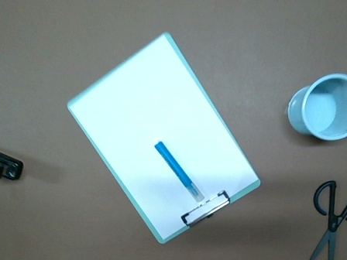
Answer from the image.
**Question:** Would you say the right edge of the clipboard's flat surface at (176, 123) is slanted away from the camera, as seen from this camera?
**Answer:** No.

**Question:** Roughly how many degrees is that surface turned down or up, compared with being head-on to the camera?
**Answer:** 2° up.

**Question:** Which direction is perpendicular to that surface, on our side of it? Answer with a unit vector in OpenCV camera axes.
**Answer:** [-0.16, -0.01, -0.99]

